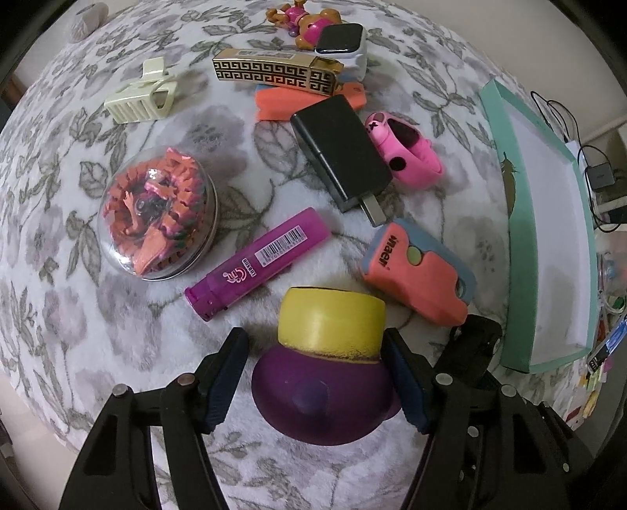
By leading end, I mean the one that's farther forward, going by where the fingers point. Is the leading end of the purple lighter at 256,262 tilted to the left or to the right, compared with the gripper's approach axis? Right
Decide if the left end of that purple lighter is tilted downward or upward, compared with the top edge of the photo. Down
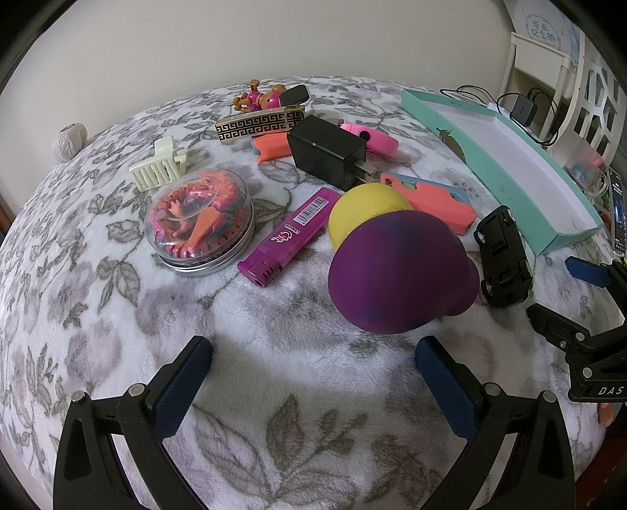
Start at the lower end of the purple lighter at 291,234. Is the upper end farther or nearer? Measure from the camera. Farther
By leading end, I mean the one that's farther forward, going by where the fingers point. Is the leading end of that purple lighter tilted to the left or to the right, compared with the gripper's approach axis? Right
